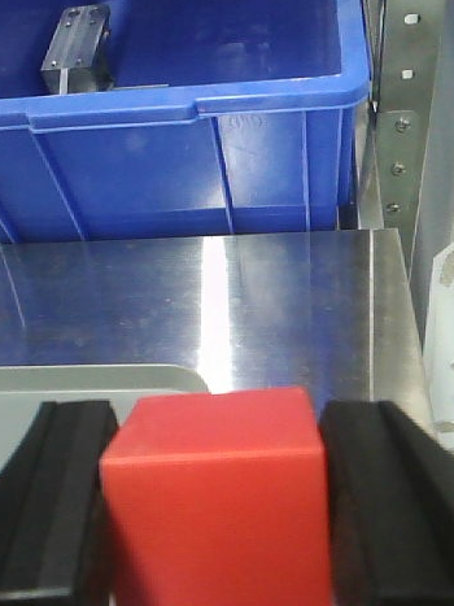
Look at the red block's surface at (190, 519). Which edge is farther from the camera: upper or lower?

lower

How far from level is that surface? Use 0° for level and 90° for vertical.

65°

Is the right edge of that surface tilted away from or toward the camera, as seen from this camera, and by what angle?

0°

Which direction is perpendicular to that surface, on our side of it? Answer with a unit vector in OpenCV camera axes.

[0.06, 0.34, -0.94]

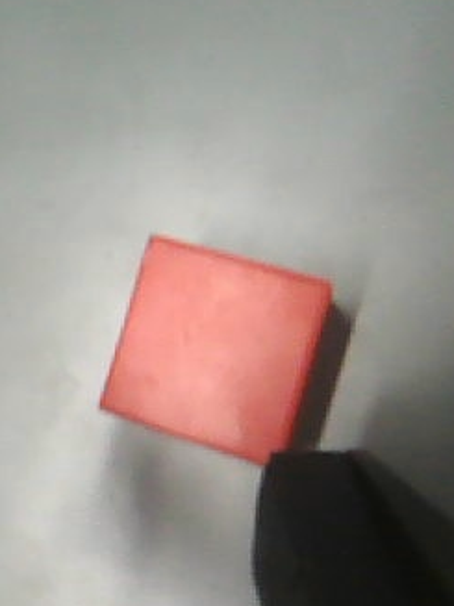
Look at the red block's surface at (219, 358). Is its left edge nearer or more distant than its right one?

more distant

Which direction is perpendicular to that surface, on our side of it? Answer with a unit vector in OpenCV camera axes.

[-0.18, -0.18, -0.97]

